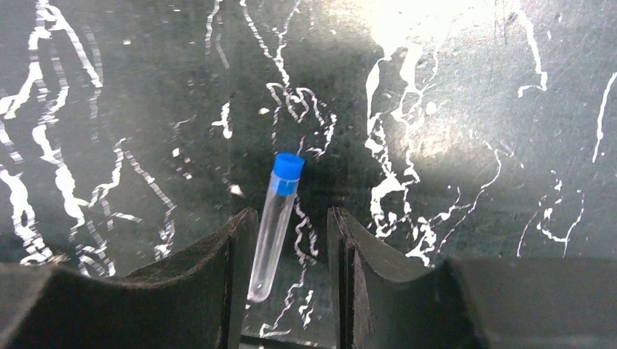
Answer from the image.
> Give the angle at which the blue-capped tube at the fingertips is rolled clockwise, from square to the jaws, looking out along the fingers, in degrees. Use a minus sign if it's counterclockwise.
14
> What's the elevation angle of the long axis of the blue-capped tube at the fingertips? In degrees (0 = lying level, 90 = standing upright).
4°.
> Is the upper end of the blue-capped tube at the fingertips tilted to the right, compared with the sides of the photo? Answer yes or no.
Yes.
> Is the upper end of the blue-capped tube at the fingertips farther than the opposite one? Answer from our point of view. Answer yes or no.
No.
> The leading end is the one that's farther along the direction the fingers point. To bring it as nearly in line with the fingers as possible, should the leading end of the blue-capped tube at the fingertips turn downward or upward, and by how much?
Turn it 67° down.
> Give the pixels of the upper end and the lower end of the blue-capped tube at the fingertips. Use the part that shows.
289,153 and 257,302
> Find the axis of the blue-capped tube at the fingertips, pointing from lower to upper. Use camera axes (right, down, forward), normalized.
x=0.22, y=-0.87, z=-0.43
